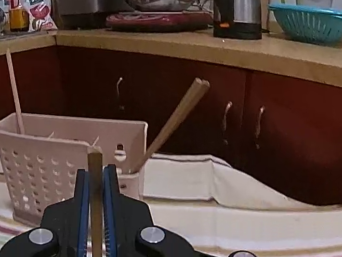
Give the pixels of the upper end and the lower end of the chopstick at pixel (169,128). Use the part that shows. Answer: (205,79) and (131,175)
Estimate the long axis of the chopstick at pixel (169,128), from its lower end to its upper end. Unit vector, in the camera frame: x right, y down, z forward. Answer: x=0.51, y=-0.64, z=-0.58
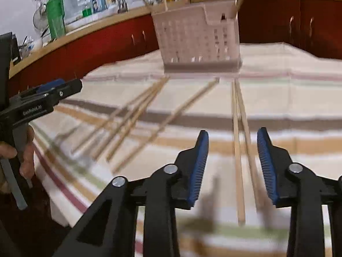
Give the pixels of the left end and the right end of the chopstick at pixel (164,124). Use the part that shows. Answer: (113,172) and (218,77)
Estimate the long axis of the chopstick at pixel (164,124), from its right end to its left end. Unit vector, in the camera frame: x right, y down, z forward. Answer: x=-0.66, y=0.61, z=-0.44
